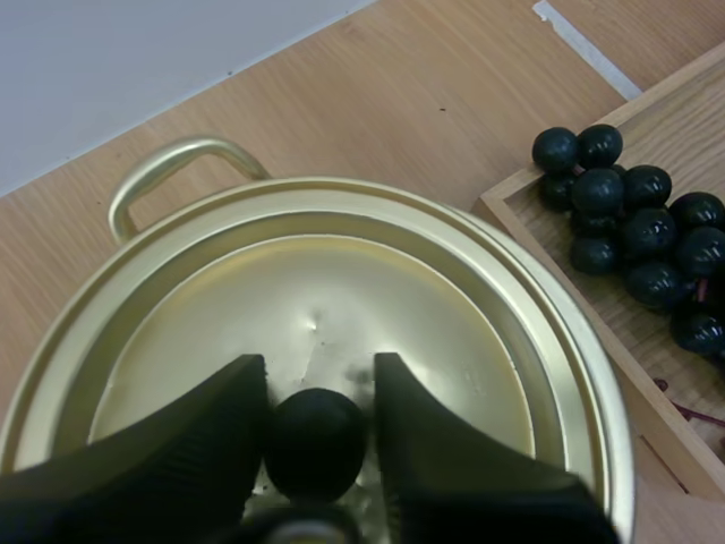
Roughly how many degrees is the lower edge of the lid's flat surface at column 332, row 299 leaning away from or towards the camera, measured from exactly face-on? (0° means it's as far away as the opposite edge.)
towards the camera by 8 degrees
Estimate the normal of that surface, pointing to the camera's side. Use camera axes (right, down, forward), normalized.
x=0.04, y=-0.21, z=-0.98
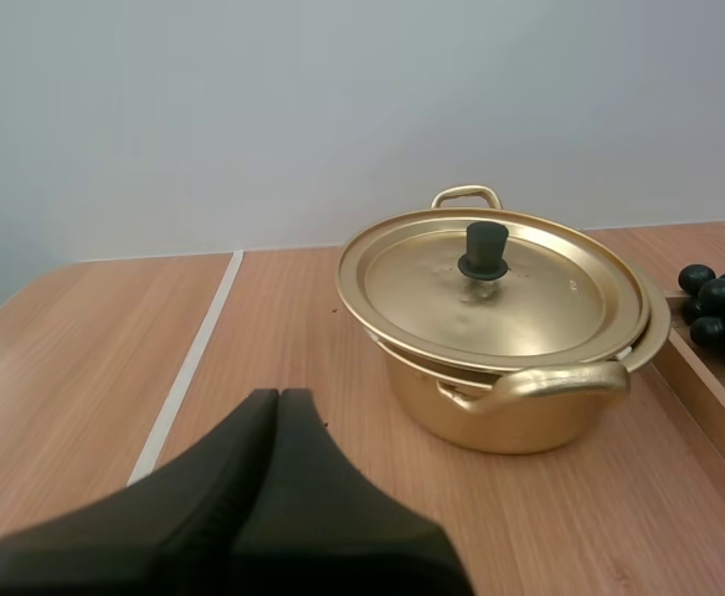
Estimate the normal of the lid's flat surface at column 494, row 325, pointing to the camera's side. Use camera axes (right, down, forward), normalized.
x=-0.05, y=-0.83, z=-0.56
